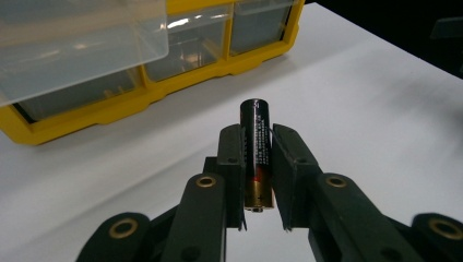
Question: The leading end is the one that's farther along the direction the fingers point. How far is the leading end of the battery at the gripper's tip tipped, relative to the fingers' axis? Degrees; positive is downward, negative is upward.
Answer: -45

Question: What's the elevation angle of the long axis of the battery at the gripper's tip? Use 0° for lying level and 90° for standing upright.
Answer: 11°

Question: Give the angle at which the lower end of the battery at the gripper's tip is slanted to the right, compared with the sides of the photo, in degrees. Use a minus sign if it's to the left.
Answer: 3

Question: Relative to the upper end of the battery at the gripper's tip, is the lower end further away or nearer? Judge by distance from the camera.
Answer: Nearer

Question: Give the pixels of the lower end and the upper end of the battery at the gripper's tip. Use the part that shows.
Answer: (x=259, y=211) and (x=254, y=99)

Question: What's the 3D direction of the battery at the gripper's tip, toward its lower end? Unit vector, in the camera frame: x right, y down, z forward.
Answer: [0.00, 0.89, -0.46]

